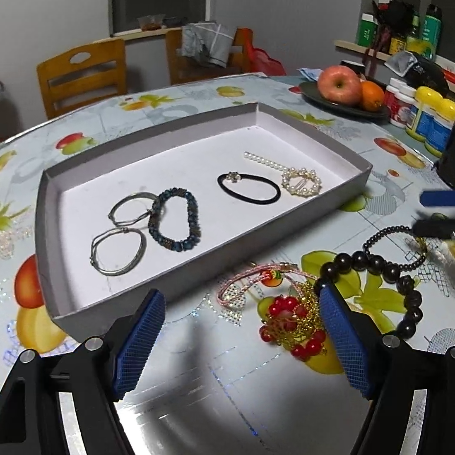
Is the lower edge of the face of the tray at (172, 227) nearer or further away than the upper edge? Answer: Nearer.
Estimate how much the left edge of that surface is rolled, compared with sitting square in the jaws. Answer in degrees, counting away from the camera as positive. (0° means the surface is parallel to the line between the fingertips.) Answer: -2
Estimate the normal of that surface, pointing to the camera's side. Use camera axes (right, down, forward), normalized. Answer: x=0.01, y=-0.69, z=-0.72
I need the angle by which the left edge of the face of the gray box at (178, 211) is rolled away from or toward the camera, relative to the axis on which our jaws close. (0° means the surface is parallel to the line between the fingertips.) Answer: 2 degrees toward.
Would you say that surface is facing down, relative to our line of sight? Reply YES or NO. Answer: NO
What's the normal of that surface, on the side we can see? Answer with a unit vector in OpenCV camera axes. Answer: x=0.01, y=-0.69, z=-0.72
